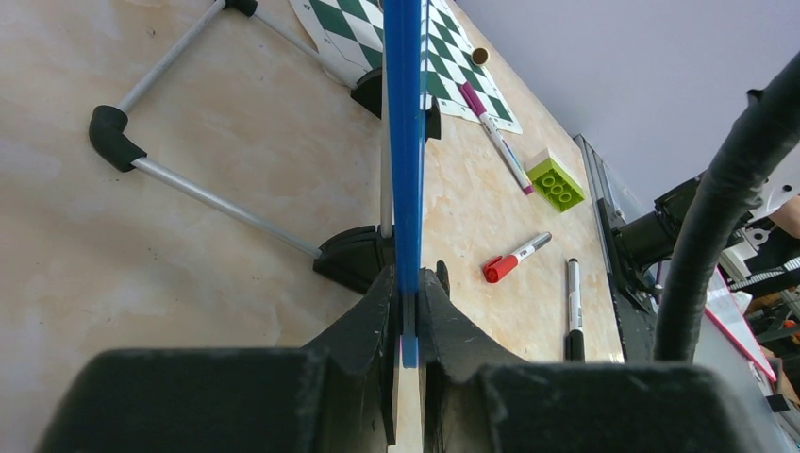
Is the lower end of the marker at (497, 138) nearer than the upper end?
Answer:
yes
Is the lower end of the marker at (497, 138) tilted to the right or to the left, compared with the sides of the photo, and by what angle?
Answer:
right by 33 degrees
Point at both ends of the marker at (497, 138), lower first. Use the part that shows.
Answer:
(531, 192) and (462, 83)
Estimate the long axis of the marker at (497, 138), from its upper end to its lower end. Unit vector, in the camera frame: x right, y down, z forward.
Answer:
(0.49, 0.86, -0.15)
